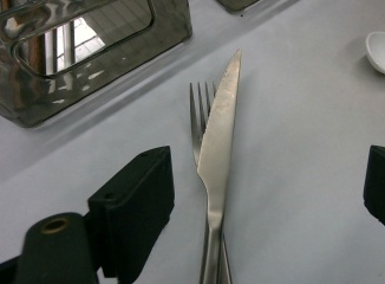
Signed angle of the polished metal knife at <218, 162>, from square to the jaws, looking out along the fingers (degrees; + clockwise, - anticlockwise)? 4
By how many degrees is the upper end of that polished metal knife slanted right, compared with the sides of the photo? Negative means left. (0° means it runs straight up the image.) 5
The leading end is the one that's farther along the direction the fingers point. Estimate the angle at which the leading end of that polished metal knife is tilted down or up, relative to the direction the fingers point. up by 56°
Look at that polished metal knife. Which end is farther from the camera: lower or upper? the upper end
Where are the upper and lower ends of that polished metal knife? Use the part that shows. <229, 48> and <207, 283>
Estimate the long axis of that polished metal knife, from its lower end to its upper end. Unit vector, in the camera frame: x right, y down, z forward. [0.12, -0.96, 0.26]
